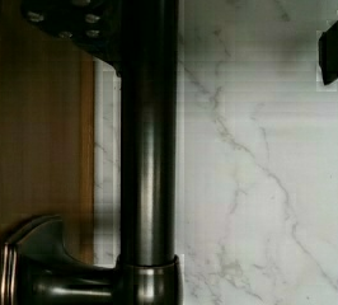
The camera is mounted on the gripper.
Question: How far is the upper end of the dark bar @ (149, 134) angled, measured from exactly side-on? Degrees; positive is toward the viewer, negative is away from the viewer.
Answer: 3

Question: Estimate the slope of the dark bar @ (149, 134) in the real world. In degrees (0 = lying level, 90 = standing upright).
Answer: 2 degrees

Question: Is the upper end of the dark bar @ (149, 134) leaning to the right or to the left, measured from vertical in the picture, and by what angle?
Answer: 1 degree to the right

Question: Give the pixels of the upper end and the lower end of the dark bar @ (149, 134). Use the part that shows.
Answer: (151, 0) and (146, 265)

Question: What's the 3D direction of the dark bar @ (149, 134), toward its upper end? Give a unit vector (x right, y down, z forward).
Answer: [0.02, -1.00, -0.09]

